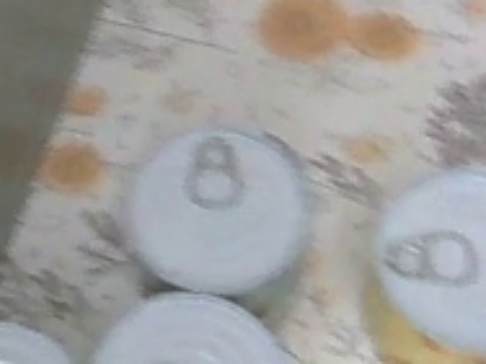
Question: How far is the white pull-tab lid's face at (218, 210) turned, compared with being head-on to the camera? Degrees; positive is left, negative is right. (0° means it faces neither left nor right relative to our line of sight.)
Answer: 2

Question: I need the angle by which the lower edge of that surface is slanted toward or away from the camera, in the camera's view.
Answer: 25° toward the camera.

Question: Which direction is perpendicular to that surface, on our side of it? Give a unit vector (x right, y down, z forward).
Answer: [-0.01, -0.44, -0.90]

